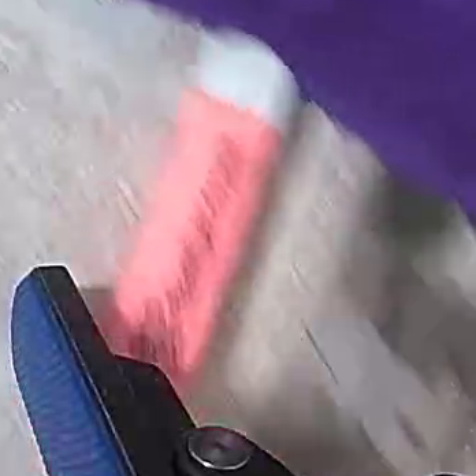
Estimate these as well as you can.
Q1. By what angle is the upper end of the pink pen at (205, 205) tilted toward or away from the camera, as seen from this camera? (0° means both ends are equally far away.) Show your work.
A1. Ends: upper (257, 40); lower (141, 366)
Axis, lower to upper (right, down, forward): [0.31, -0.91, 0.28]
Result: away by 18°

